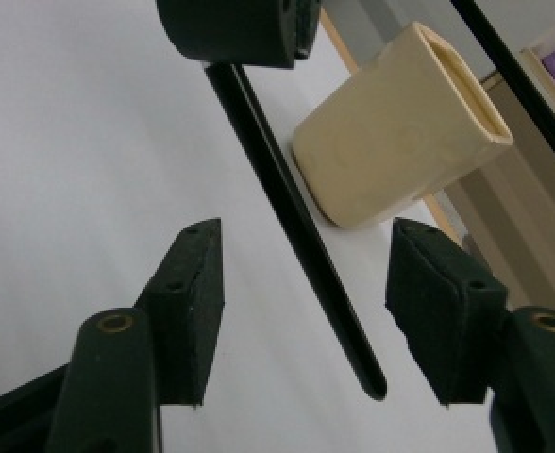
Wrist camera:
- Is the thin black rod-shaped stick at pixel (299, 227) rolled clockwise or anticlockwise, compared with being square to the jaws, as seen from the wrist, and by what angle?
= 26 degrees anticlockwise
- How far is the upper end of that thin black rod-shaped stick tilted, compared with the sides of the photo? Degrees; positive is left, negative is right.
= 26
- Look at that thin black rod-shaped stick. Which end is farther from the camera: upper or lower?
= lower
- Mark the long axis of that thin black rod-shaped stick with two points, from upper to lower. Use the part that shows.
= (218, 60) and (381, 398)
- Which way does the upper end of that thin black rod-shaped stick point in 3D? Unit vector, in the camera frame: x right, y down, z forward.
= [-0.42, -0.84, -0.34]
